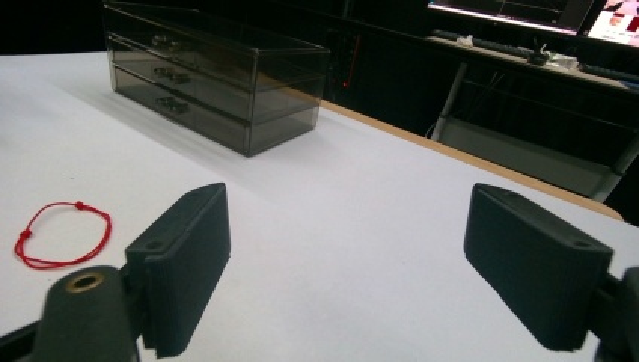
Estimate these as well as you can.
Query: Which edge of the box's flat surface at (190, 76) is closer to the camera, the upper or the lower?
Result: Upper
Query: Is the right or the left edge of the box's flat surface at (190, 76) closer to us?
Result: Right
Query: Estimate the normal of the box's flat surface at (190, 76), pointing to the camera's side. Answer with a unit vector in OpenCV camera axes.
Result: x=-0.51, y=0.32, z=-0.80
